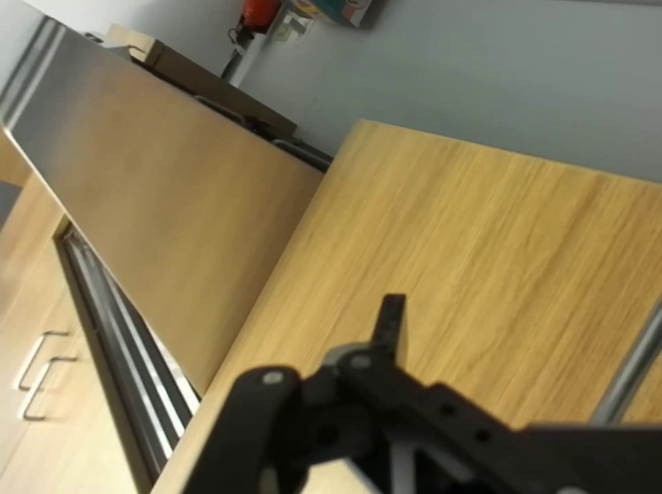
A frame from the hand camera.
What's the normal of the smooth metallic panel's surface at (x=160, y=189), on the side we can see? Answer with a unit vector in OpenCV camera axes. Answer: x=0.45, y=0.32, z=-0.83
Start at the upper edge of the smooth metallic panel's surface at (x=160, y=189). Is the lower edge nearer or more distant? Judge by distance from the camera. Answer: More distant.
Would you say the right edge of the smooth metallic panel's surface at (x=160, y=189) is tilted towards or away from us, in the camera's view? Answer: Away from us.
